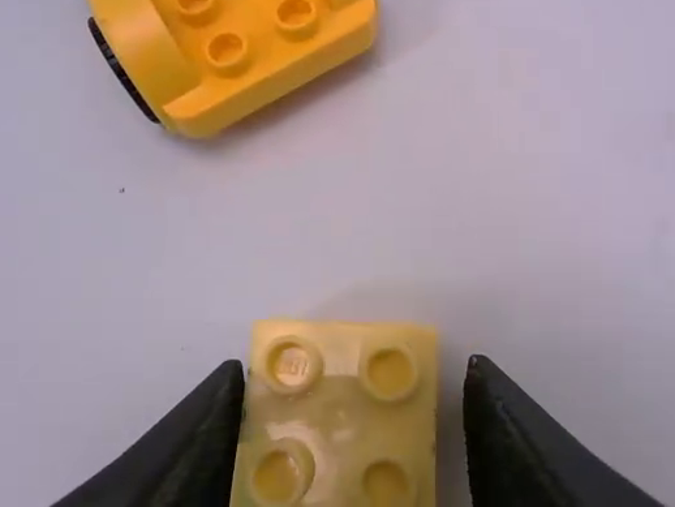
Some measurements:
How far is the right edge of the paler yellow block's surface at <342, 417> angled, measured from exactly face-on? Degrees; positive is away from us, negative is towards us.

-3

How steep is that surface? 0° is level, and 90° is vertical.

5°.

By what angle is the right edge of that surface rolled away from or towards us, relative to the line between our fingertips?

1° towards.

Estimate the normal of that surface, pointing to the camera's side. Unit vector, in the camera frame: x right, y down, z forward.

x=-0.07, y=-0.19, z=-0.98

